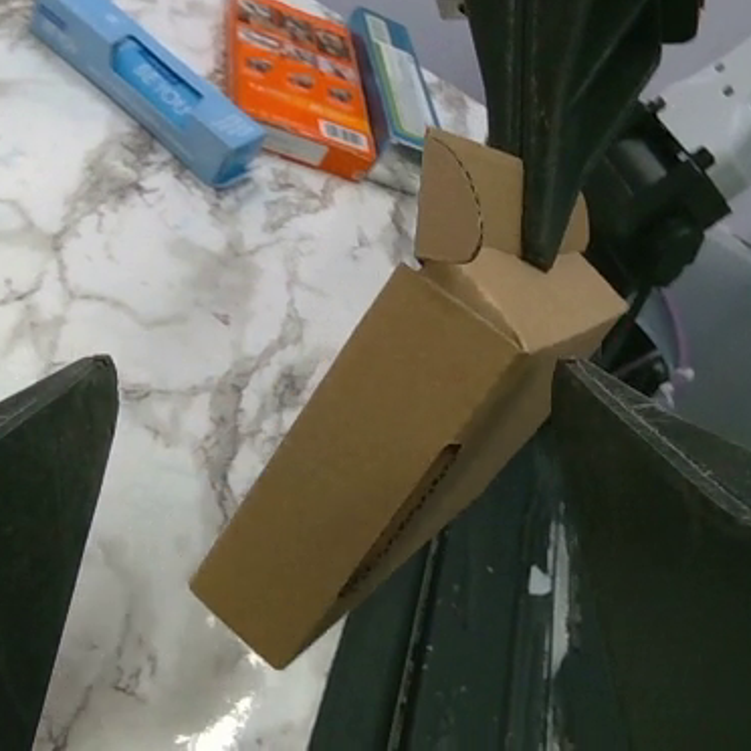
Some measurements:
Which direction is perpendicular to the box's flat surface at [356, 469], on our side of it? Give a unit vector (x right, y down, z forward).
[-0.34, 0.19, -0.92]

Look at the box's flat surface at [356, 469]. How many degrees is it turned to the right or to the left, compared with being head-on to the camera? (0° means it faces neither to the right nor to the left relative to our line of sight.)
22 deg left.

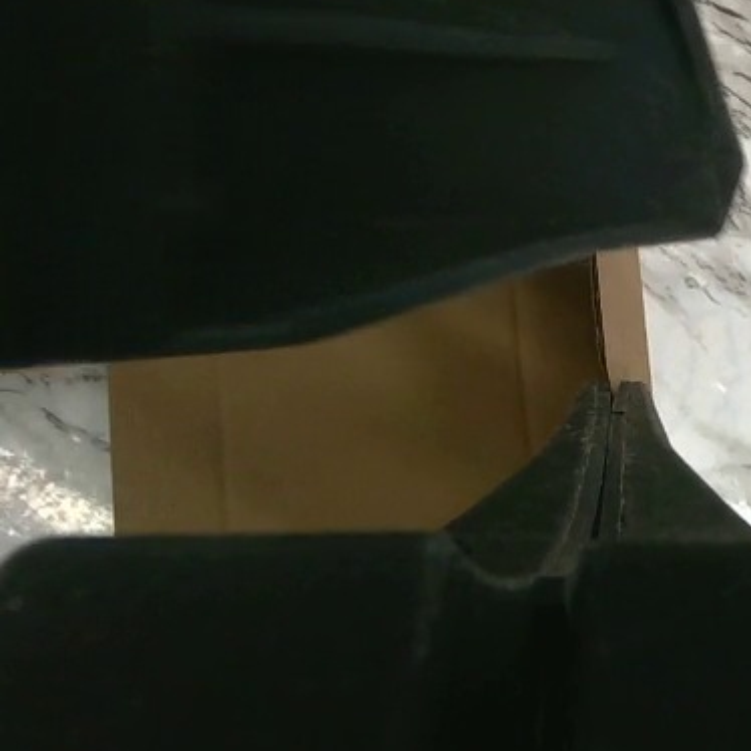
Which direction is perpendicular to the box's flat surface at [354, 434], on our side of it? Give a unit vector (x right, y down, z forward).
[0.02, -0.04, -1.00]

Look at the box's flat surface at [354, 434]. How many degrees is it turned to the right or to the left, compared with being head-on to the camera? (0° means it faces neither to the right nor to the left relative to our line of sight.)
0 deg.

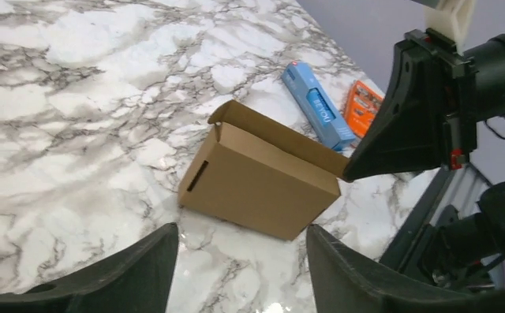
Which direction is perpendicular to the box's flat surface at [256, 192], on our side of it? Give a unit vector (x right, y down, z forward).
[0.01, 0.64, -0.77]

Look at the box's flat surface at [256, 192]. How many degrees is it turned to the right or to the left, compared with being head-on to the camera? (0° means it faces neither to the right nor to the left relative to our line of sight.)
2 deg right.

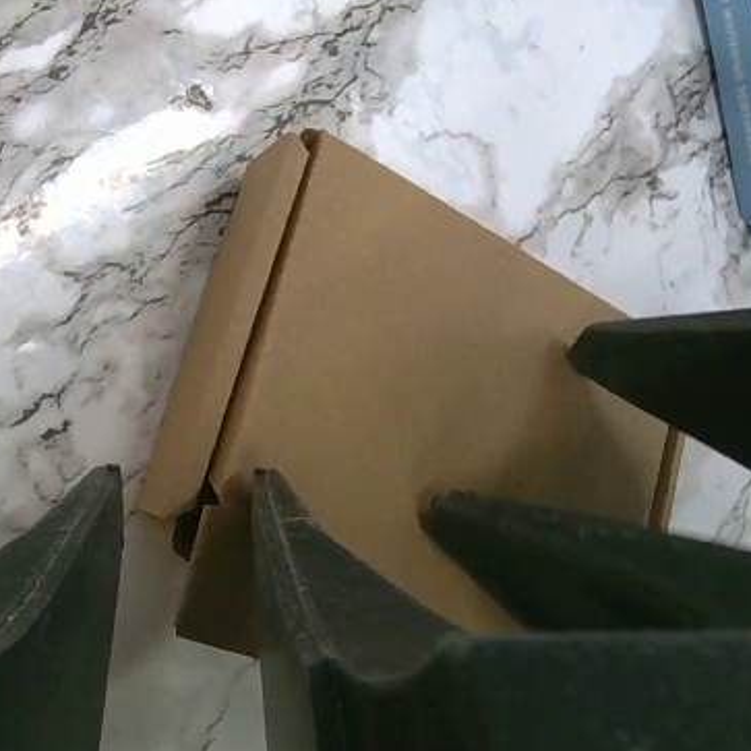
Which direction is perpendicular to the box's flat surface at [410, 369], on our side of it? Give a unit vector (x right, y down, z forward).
[0.60, -0.08, -0.79]

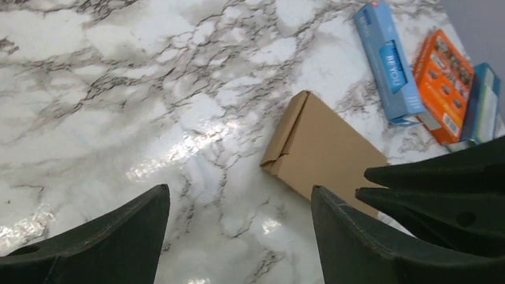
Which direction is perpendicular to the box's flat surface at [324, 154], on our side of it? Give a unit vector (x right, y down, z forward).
[0.50, -0.25, -0.83]

